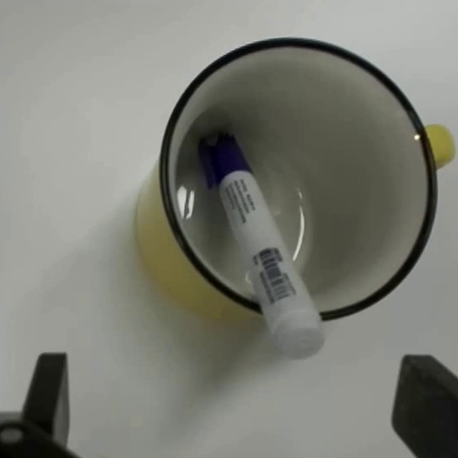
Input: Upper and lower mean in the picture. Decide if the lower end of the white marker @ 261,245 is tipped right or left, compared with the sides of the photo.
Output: Right.
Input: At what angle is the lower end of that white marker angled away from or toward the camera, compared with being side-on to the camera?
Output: Toward by 55°.
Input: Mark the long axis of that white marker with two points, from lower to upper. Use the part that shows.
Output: 307,356 and 215,133
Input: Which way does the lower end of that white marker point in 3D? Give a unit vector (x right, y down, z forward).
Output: (0.19, 0.54, -0.82)
